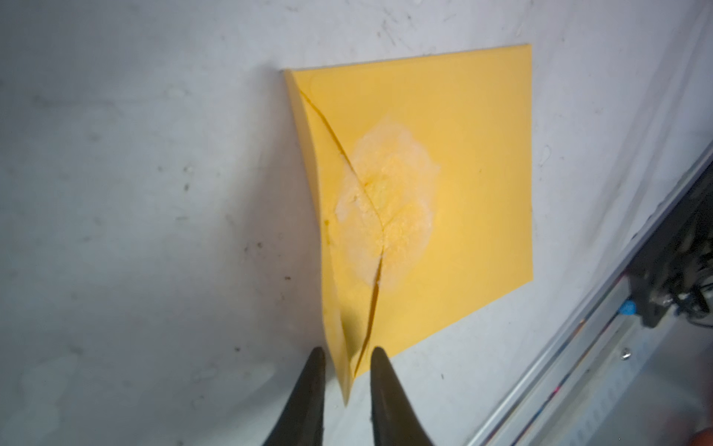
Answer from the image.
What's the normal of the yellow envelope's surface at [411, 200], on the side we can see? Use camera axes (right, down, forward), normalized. (0.42, 0.20, -0.89)
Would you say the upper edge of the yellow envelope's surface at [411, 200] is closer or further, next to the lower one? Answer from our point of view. Closer.
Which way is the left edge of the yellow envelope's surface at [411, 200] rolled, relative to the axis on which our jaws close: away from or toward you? Toward me.
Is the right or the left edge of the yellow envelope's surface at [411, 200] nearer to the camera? The left edge.
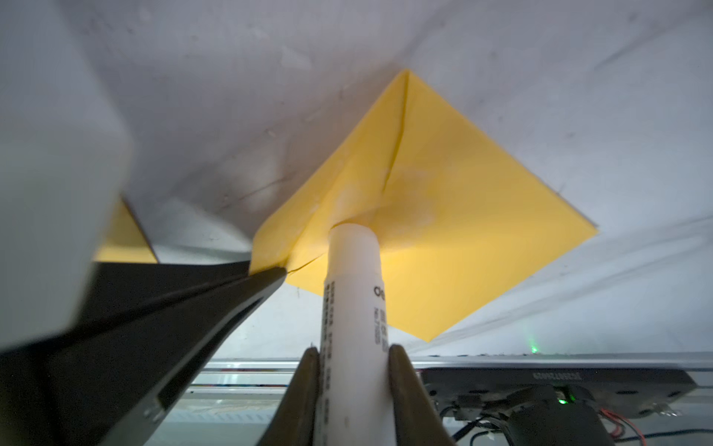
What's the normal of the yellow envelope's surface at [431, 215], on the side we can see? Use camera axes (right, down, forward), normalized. (0.00, 0.62, -0.78)
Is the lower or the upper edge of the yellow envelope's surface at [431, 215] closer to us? The upper edge.
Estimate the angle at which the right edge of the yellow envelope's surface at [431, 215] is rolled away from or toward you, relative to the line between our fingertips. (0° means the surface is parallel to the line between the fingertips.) 0 degrees.
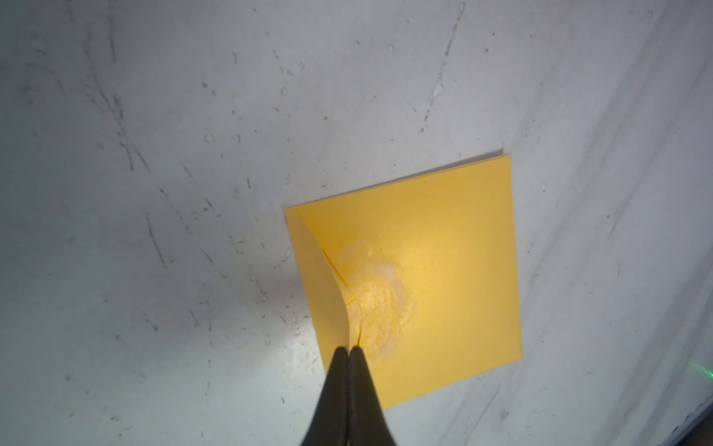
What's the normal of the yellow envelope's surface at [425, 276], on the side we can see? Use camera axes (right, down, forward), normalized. (0.22, 0.18, -0.96)
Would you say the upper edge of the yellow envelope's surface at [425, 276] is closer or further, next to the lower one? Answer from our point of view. Closer.
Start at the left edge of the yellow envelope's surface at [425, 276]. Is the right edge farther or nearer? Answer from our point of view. Farther.
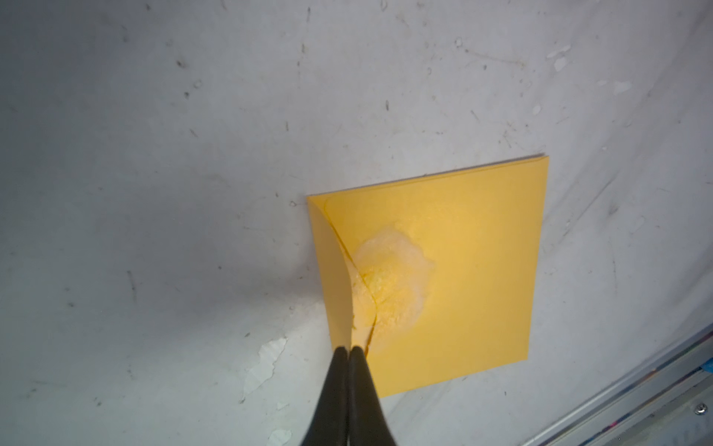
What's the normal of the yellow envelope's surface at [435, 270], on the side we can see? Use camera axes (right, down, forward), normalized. (0.22, 0.29, -0.93)
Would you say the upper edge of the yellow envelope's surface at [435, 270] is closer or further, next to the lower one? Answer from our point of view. Closer.
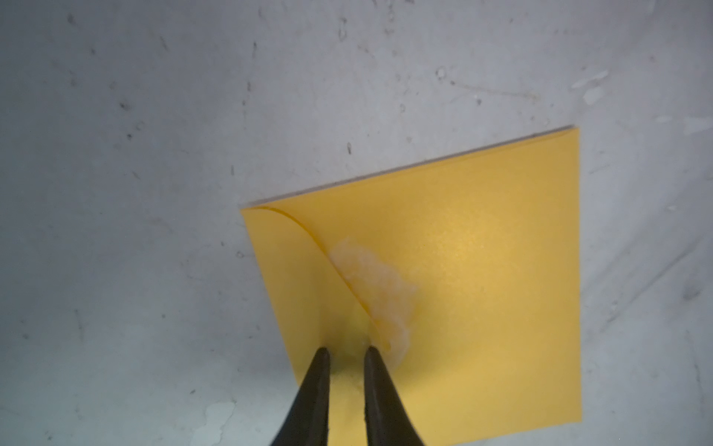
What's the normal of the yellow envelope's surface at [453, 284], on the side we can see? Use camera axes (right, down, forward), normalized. (0.02, 0.24, -0.97)
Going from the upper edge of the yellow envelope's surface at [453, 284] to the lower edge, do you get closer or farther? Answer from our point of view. Farther.
